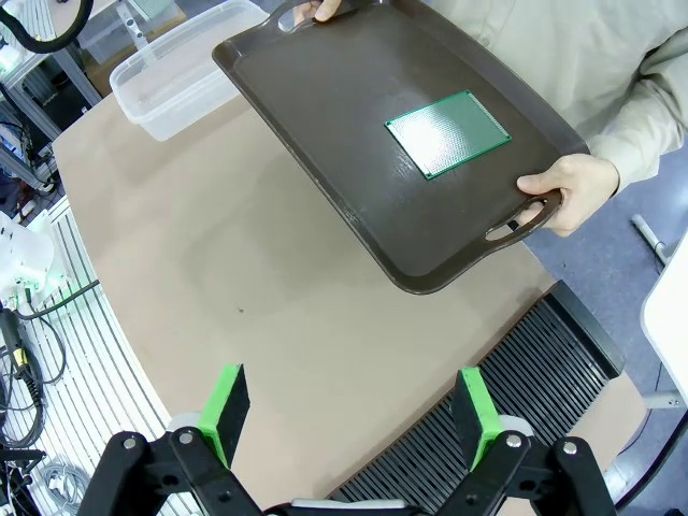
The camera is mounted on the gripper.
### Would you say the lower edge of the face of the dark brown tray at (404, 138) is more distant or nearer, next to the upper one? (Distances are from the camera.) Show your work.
Normal (right, down, forward): [0.02, -0.32, -0.95]
Result: Nearer.

